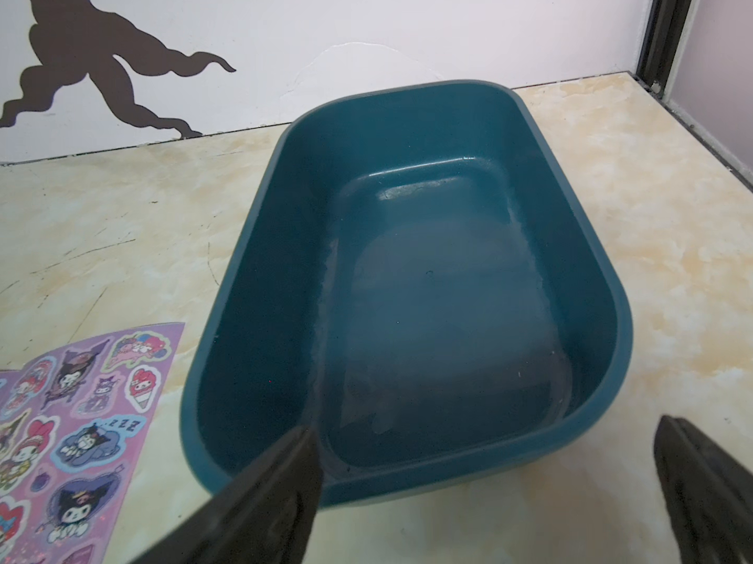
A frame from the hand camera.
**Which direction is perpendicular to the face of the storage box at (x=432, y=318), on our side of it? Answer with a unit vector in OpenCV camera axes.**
(-0.29, -0.60, -0.74)

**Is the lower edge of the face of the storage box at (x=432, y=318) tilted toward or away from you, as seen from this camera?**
Toward me.

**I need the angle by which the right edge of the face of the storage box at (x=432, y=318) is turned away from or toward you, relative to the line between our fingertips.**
4° toward me.

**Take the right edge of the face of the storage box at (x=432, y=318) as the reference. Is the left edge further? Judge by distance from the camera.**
Yes.

